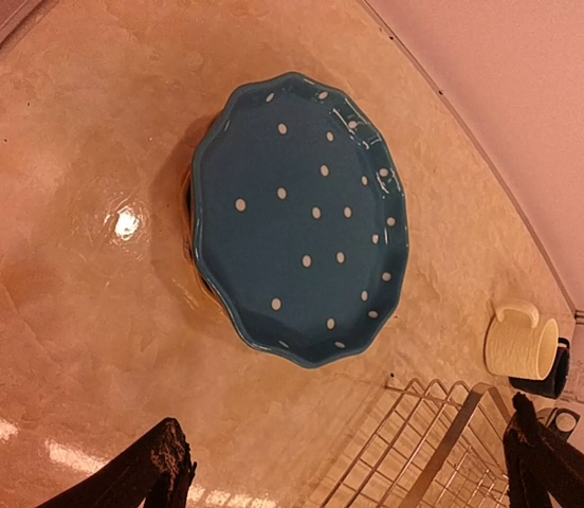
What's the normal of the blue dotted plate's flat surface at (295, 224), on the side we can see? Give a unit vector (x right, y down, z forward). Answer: (0.66, -0.04, -0.75)
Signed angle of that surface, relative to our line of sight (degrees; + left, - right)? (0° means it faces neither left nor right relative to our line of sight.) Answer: -42
